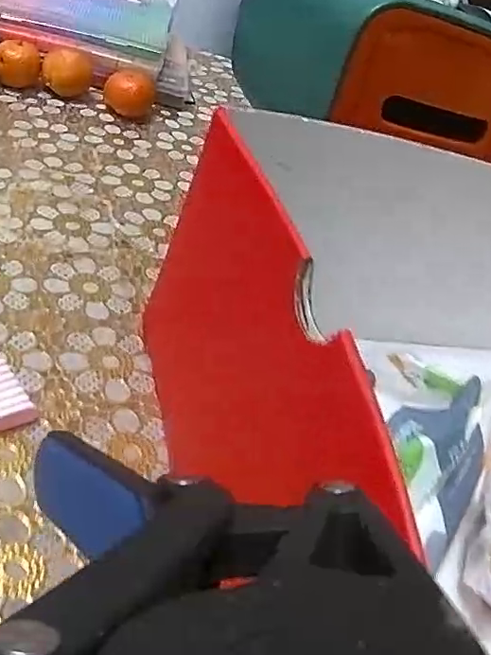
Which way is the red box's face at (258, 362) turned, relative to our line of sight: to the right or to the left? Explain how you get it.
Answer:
Normal (right, down, forward): x=-0.88, y=-0.08, z=-0.47
Result: to the left
